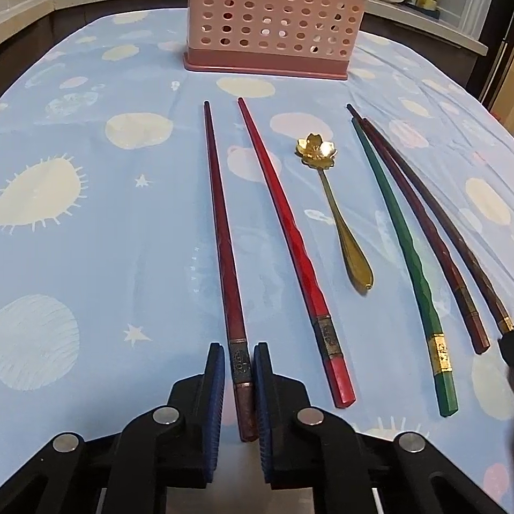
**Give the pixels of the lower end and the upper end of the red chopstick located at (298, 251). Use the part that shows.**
(347, 407) and (239, 98)

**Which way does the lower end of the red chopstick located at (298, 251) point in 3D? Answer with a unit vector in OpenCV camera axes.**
x=0.20, y=0.79, z=-0.58

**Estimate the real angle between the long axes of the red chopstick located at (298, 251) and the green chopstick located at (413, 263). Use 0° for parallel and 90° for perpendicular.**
12°

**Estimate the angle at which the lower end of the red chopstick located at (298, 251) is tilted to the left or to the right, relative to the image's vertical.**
19° right

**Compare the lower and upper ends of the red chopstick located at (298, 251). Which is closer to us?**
Lower

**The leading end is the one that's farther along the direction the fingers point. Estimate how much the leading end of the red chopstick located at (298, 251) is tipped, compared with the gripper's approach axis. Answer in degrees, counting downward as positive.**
-39

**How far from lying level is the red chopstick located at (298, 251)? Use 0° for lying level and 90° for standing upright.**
1°

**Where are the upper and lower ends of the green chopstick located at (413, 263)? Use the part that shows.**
(353, 118) and (449, 416)

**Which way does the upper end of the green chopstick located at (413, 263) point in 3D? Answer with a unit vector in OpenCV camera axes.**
x=-0.01, y=-0.79, z=0.61

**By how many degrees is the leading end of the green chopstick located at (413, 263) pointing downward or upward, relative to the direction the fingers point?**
38° up

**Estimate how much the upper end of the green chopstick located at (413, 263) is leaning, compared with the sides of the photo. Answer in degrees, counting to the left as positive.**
18

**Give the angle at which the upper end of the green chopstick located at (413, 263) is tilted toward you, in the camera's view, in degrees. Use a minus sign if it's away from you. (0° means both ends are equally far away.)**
-41

